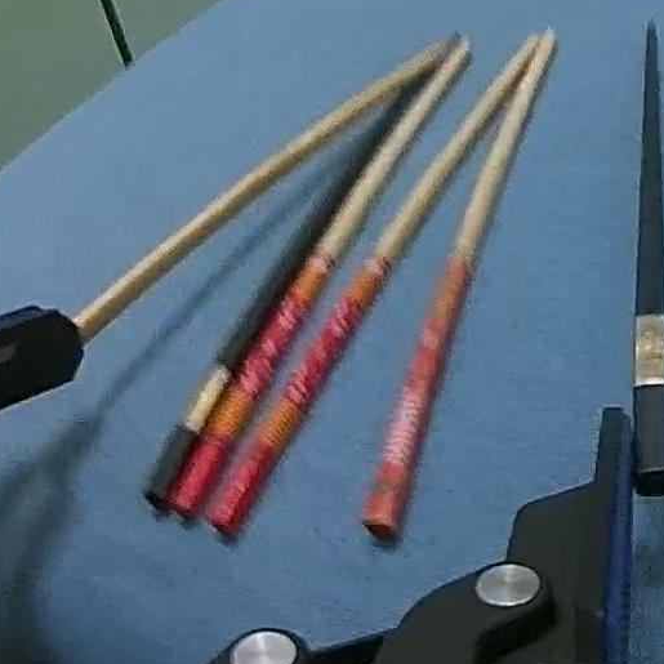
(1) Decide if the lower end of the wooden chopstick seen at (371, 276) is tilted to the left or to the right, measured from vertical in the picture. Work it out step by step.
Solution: Ends: lower (219, 531); upper (543, 30)
Result: left
